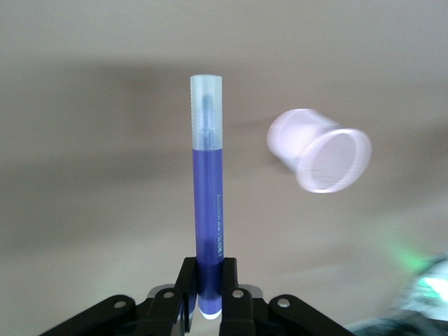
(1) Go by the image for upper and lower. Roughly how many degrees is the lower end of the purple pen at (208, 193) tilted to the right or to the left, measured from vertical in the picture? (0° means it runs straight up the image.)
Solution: 1° to the right
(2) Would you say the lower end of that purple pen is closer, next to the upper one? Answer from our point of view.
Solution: No
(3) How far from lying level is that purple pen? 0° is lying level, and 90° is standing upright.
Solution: 22°
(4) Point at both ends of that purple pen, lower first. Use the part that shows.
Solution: (211, 318) and (206, 75)
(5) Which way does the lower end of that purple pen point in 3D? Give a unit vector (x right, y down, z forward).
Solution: (0.01, 0.99, 0.15)
